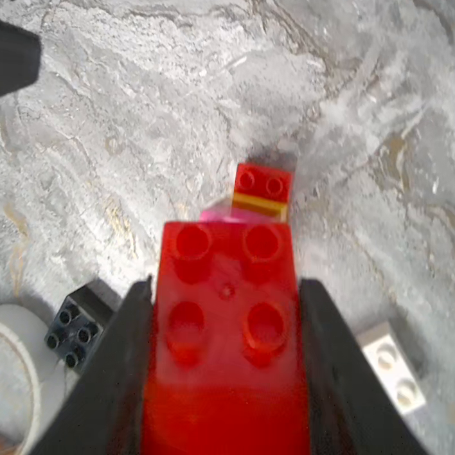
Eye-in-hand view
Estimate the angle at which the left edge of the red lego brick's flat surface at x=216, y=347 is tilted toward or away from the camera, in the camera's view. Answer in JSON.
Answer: {"direction": "away", "degrees": 1}
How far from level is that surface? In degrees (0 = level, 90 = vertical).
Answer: 31°.
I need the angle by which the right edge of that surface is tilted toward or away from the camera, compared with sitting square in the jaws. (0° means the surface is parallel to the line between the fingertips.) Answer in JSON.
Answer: {"direction": "none", "degrees": 0}
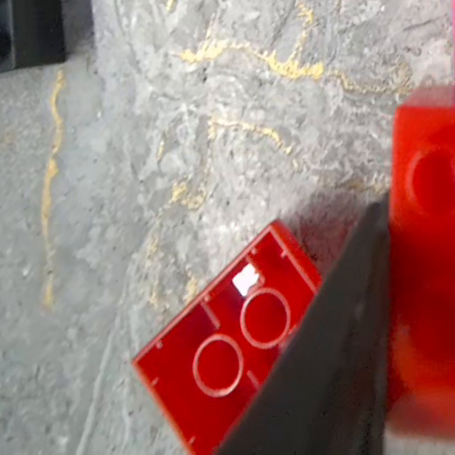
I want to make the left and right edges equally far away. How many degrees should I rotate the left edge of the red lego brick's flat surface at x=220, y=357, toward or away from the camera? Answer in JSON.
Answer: {"turn": "toward", "degrees": 20}
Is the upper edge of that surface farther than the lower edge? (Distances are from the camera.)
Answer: No.
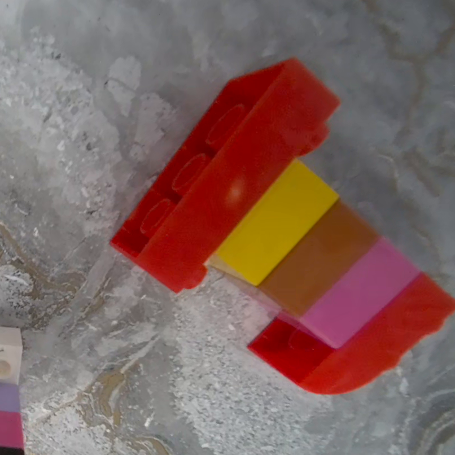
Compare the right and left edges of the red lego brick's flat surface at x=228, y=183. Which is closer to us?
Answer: The left edge.
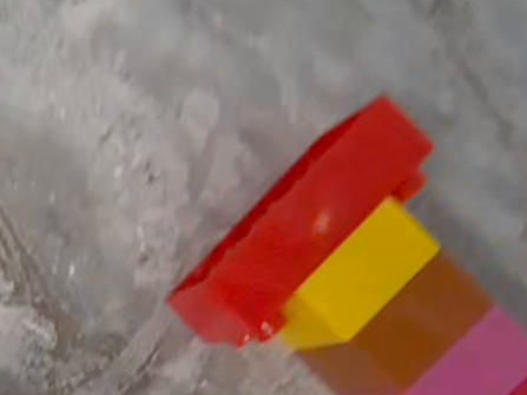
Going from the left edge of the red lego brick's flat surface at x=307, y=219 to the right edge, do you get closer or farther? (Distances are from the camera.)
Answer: Farther.
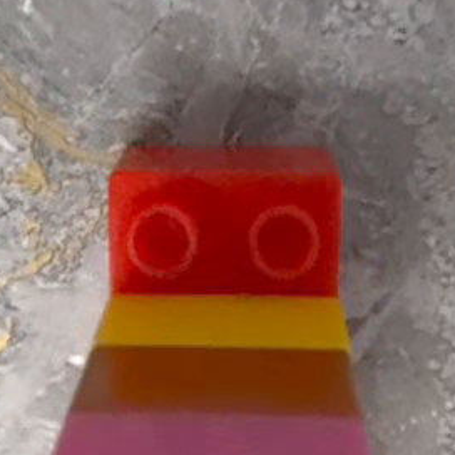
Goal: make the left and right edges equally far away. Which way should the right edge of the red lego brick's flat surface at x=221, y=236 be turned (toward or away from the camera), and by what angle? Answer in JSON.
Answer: {"turn": "away", "degrees": 2}
